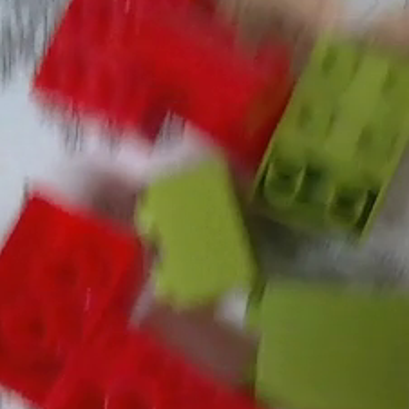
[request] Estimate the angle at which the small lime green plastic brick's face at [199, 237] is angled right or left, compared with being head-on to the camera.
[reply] 13 deg left
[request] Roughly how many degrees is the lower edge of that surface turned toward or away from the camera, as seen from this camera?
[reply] 7 deg toward
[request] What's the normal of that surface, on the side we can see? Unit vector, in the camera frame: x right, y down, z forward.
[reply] (-0.22, -0.17, -0.96)
